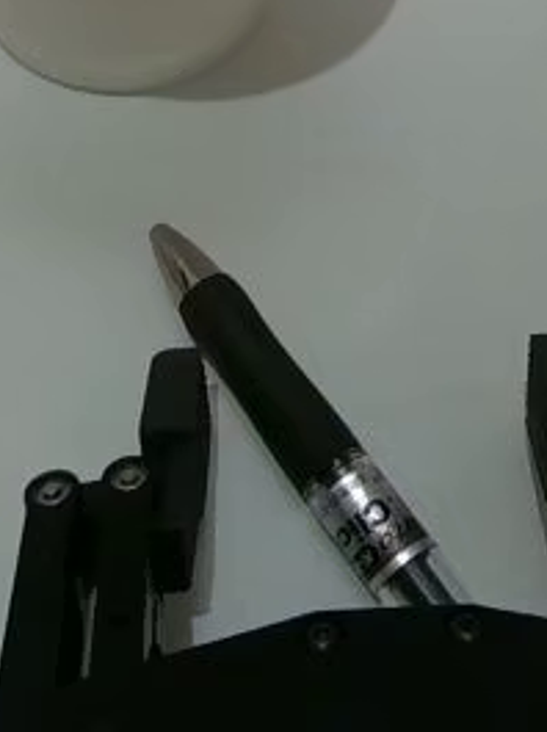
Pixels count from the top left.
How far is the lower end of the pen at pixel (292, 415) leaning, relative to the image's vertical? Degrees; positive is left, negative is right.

-35

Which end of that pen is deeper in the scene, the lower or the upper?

The upper end

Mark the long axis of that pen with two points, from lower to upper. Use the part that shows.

(440, 622) and (157, 225)

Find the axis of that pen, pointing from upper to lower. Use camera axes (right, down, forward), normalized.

[0.55, 0.73, -0.41]

